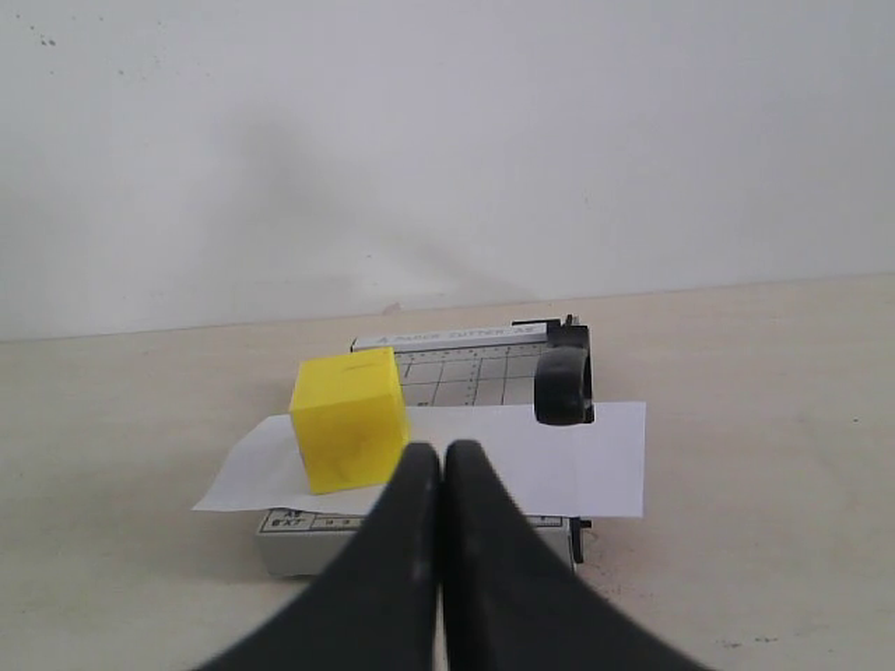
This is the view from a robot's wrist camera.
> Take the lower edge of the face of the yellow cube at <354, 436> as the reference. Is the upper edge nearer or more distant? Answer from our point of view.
Nearer
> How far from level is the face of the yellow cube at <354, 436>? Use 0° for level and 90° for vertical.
89 deg
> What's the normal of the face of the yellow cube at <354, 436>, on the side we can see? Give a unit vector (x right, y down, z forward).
x=0.09, y=0.46, z=-0.88
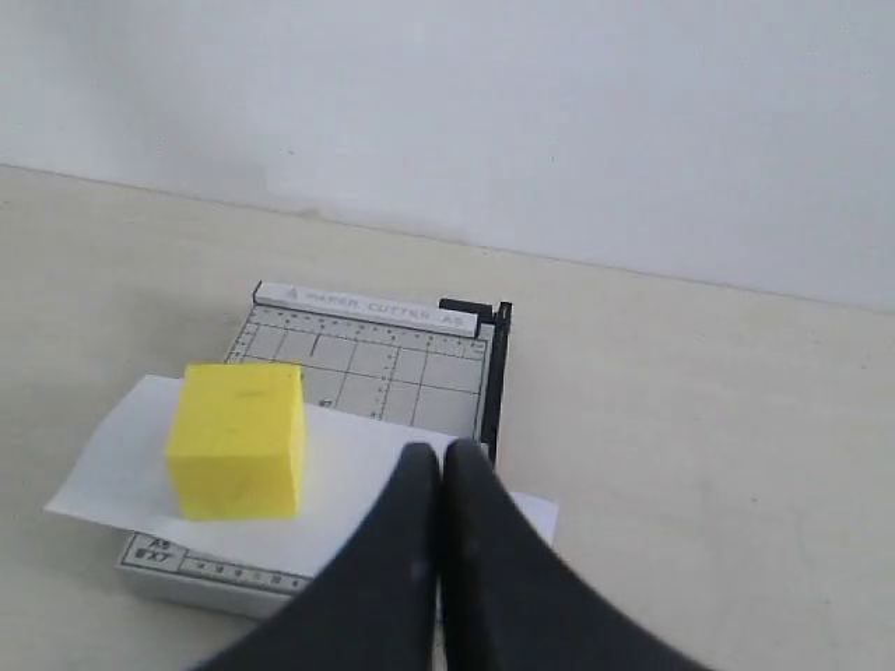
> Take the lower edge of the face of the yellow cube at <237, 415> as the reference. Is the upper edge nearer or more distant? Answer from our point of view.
More distant
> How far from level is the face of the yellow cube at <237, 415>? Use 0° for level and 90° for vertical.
2 deg
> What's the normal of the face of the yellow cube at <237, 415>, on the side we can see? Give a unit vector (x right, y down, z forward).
x=0.09, y=-0.71, z=-0.70
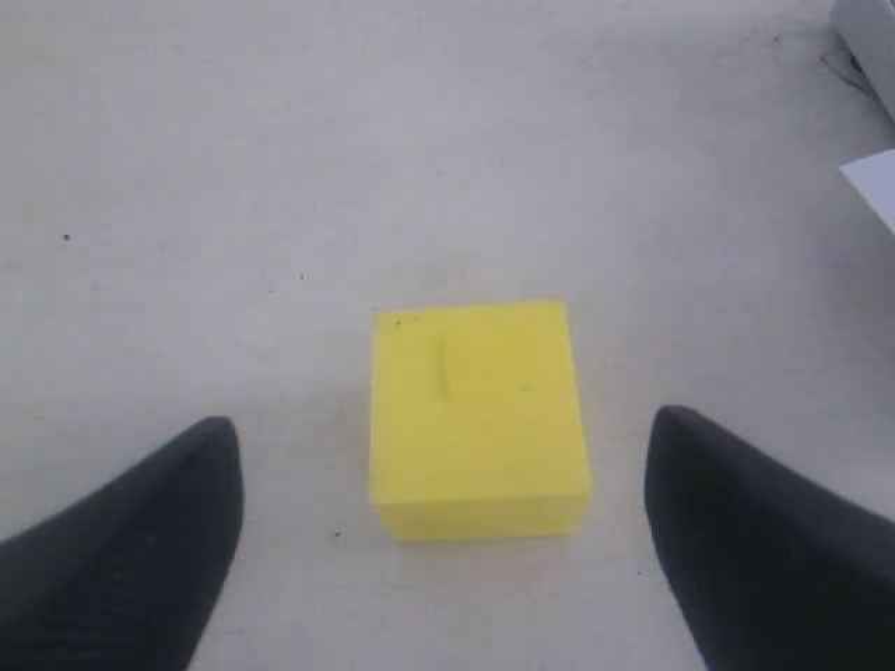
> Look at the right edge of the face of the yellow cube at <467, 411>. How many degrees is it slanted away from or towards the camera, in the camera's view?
Towards by 6 deg
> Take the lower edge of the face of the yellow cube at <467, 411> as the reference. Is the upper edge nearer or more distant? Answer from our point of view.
More distant
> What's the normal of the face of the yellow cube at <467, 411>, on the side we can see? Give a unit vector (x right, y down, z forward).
x=-0.12, y=-0.46, z=-0.88
